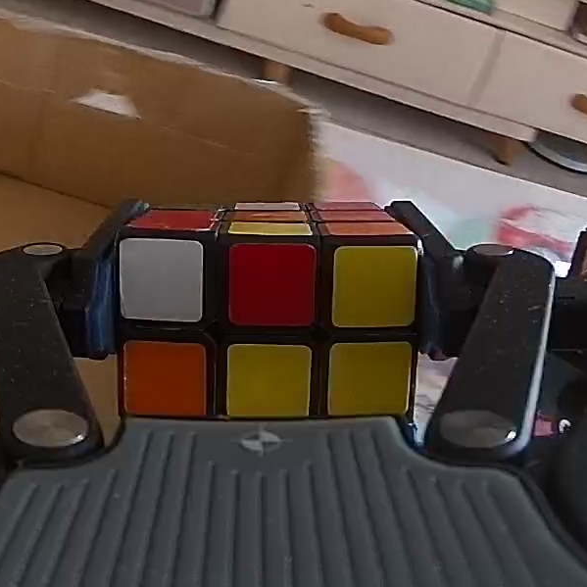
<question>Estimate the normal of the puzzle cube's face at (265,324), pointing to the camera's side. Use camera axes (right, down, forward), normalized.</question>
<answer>(0.02, 0.36, -0.93)</answer>
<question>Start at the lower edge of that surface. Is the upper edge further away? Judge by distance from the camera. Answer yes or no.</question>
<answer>no</answer>
